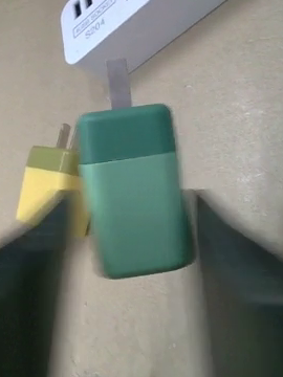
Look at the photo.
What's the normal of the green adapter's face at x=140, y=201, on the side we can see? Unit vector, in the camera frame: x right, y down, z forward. (0.05, 0.07, -1.00)
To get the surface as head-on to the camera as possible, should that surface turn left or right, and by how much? Turn it 3° left.
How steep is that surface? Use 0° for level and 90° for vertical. 48°.
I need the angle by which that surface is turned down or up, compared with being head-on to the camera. 5° down.
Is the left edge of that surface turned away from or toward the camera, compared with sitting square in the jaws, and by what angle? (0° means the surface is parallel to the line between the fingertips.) 2° toward.
